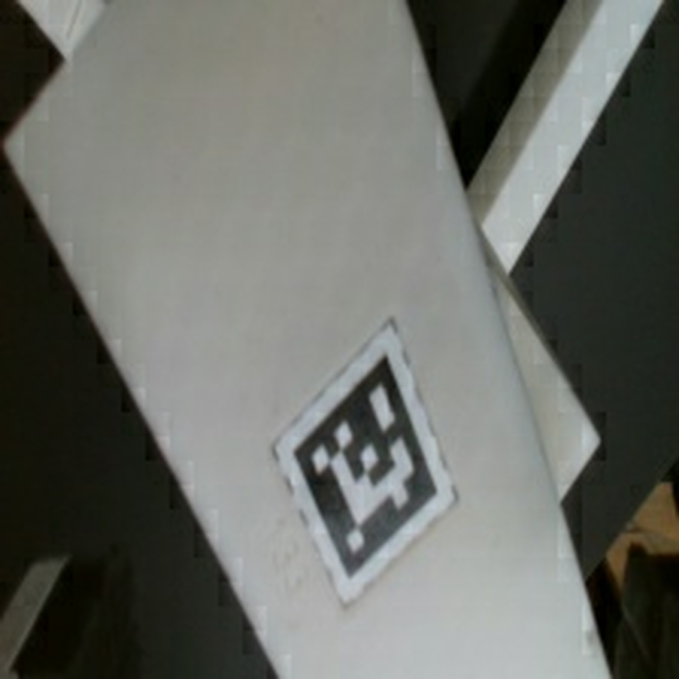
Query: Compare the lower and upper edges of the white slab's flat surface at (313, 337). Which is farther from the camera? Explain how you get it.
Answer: Normal (right, down, forward): x=0.04, y=0.38, z=-0.92
Result: the lower edge
